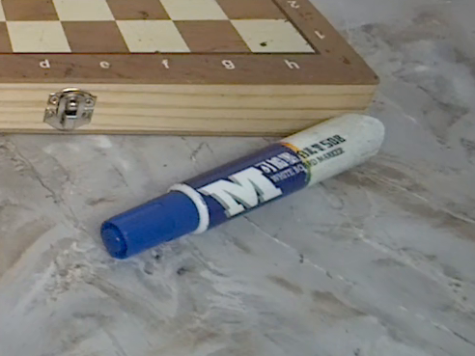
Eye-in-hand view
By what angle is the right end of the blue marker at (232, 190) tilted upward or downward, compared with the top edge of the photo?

23° upward

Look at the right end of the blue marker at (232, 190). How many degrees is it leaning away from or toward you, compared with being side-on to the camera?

41° away from me

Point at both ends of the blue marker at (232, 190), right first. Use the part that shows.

(382, 125) and (105, 245)

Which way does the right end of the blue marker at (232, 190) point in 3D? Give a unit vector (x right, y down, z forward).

x=0.67, y=-0.34, z=0.65

